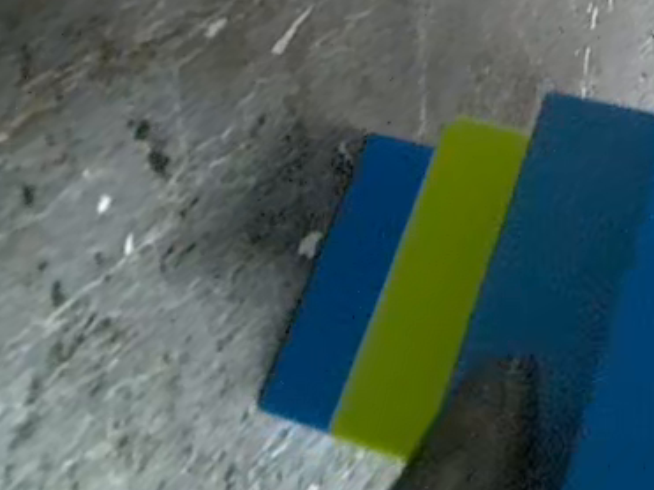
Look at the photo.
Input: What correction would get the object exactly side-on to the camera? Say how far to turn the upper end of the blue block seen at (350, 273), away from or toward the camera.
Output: Turn it 4° toward the camera
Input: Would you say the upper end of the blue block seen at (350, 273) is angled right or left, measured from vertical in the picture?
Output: Right
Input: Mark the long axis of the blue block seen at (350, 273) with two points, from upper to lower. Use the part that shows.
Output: (401, 138) and (293, 421)
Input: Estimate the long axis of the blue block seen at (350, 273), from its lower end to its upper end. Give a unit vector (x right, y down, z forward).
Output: x=0.35, y=-0.93, z=0.08
